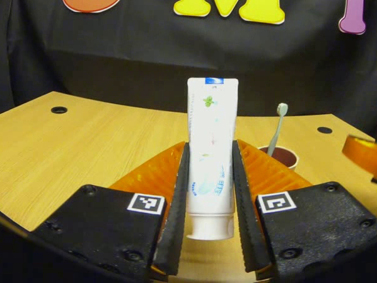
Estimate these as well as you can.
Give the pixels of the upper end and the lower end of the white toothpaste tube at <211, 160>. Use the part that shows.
<214, 78> and <207, 240>
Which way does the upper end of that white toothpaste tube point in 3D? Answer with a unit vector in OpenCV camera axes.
[0.07, -1.00, 0.06]
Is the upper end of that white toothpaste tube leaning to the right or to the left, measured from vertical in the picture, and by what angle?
Right by 2 degrees
